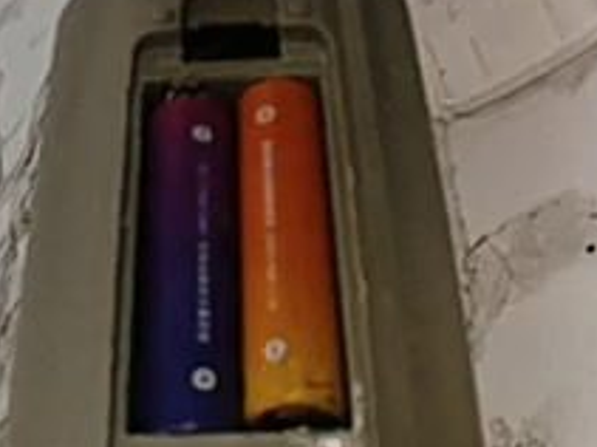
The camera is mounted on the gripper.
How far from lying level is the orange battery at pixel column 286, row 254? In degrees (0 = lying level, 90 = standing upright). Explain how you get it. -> Ends: upper column 272, row 82; lower column 300, row 425
Axis, lower to upper (right, down, forward): (-0.08, -0.82, 0.56)
Up: (-0.50, -0.49, -0.71)
Result: 2°
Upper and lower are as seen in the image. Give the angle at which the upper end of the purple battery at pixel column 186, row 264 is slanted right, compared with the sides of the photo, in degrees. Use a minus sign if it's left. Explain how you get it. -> Ends: upper column 192, row 93; lower column 182, row 436
Result: 2
